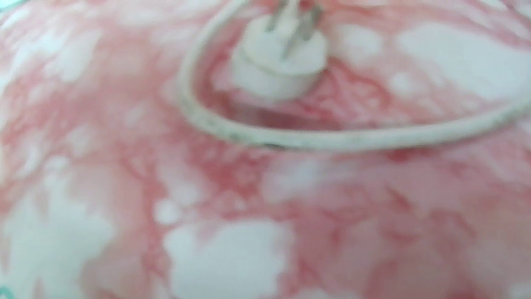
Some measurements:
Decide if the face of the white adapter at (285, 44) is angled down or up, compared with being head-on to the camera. Up.
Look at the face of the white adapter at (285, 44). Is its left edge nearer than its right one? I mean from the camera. Yep.
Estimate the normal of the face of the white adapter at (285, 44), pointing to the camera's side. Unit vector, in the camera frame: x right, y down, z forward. x=0.09, y=-0.24, z=-0.97
